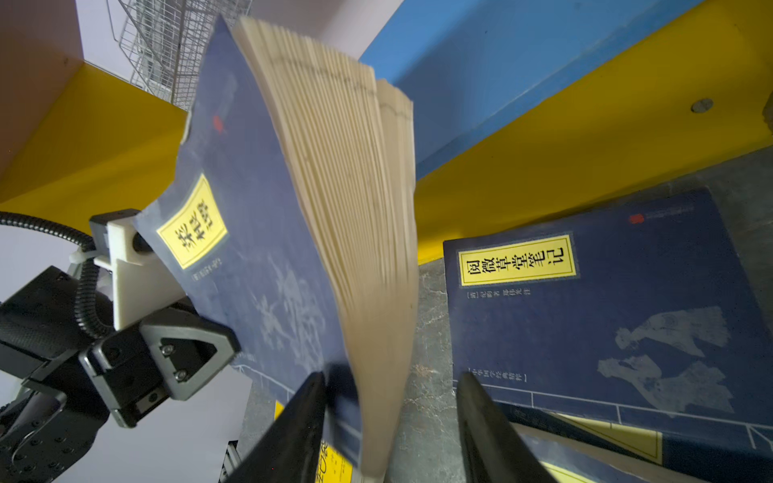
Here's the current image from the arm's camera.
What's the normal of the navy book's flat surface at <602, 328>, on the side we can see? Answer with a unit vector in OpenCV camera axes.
[-0.72, -0.32, -0.62]
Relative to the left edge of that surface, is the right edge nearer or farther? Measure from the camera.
Nearer
